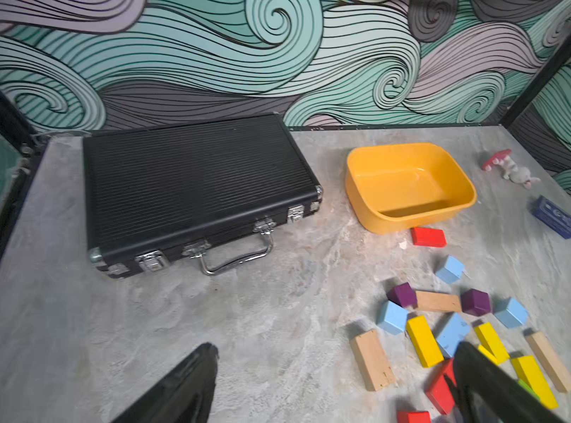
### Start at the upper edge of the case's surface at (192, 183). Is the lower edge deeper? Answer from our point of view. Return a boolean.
false

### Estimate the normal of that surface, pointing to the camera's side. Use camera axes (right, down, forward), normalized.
[0.05, -0.56, -0.83]

